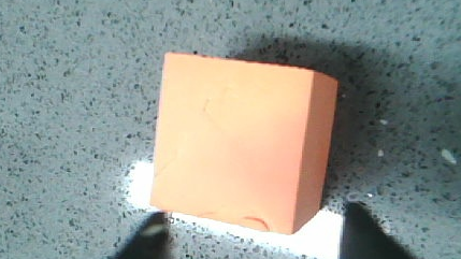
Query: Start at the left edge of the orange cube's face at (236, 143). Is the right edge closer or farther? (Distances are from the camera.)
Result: closer
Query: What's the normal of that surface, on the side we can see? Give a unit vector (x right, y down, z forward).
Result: [-0.36, 0.03, -0.93]
